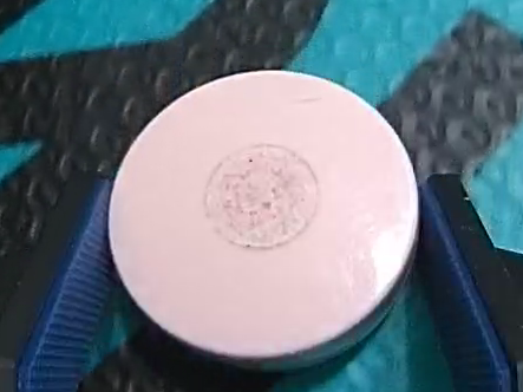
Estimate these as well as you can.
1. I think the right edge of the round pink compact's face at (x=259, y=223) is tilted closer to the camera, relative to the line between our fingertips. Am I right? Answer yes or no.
Yes.
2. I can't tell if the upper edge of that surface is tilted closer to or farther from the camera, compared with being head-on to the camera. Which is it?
Farther from the camera.
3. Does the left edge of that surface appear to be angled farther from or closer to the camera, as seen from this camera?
Farther from the camera.
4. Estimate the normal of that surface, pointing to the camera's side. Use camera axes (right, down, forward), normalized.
(-0.14, -0.33, -0.93)
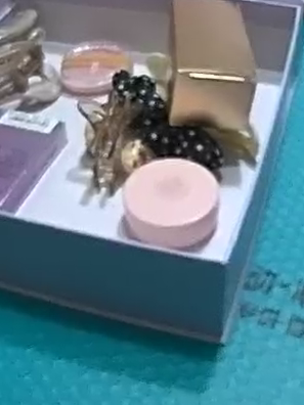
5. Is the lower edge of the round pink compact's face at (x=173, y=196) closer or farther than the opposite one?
Closer.
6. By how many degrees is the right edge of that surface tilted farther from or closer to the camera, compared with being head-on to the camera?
3° closer to the camera.
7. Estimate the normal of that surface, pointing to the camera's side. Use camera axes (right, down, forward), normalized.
(-0.07, -0.67, -0.74)
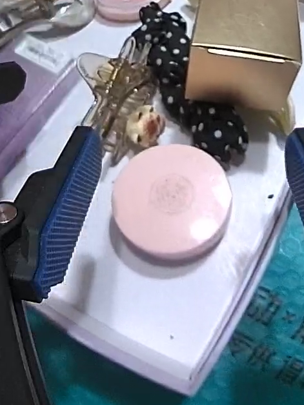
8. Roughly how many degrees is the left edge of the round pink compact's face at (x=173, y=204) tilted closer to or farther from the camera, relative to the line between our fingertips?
5° farther from the camera.
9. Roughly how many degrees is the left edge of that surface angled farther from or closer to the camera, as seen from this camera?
8° farther from the camera.
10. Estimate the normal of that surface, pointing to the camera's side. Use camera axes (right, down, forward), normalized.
(-0.18, -0.27, -0.95)
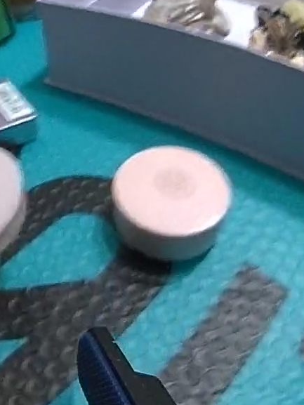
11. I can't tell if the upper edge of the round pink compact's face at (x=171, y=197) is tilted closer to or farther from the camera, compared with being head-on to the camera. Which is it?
Farther from the camera.
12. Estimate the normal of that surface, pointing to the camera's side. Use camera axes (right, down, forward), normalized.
(0.05, -0.65, -0.76)
